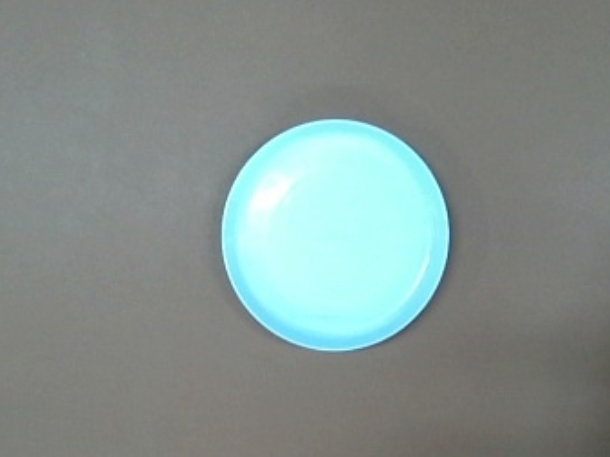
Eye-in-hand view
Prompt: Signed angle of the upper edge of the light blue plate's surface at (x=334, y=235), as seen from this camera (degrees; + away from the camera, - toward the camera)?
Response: 0

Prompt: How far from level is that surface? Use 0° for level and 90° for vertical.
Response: 1°

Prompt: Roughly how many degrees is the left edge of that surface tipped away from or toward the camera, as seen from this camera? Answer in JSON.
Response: {"direction": "away", "degrees": 1}

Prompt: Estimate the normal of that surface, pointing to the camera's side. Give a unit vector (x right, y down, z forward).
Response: [-0.06, -0.01, -1.00]

